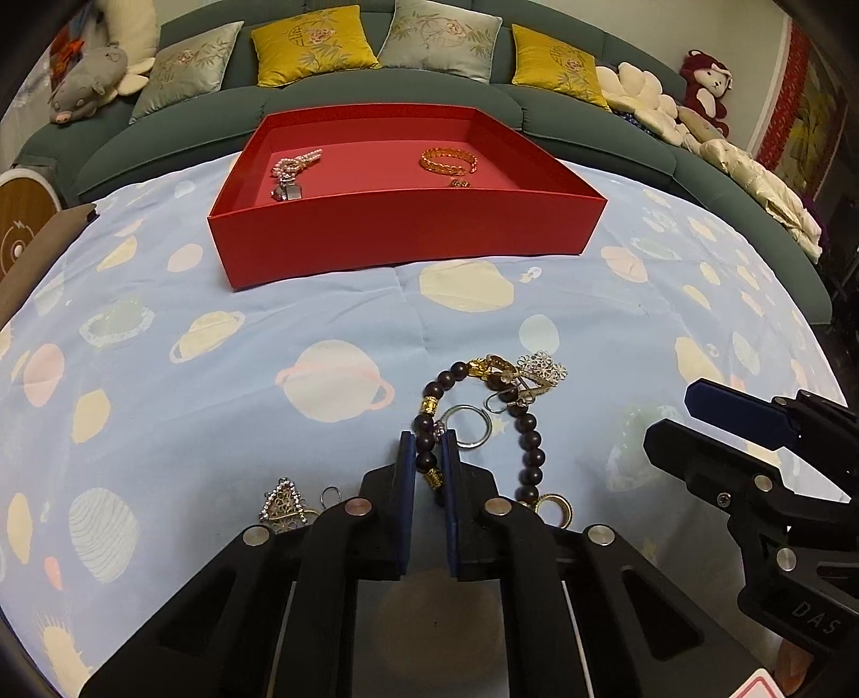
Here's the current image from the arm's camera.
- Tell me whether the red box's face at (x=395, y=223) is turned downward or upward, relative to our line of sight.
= Down
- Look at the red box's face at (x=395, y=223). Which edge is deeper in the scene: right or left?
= Right
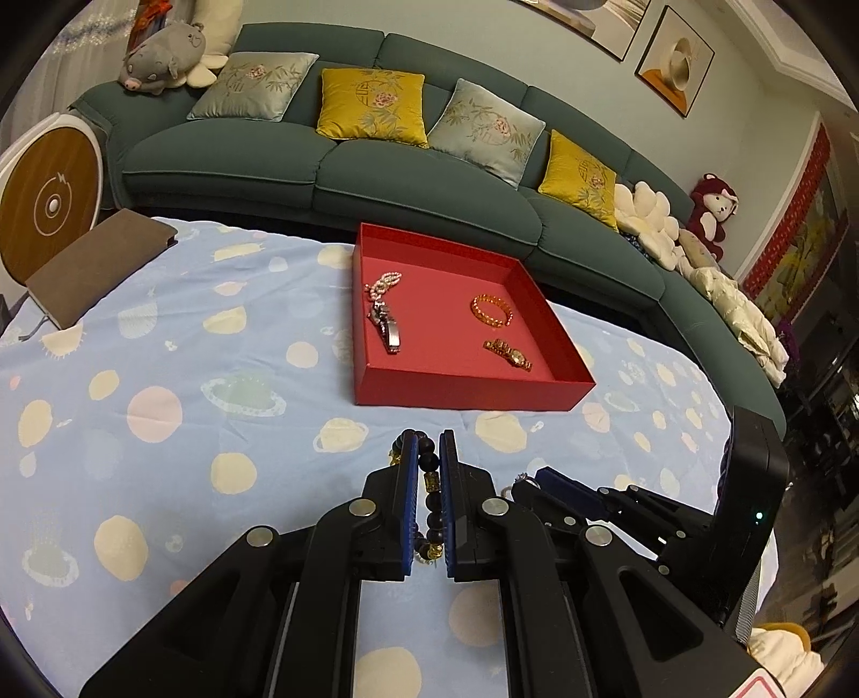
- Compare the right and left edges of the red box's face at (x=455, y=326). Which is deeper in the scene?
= Right
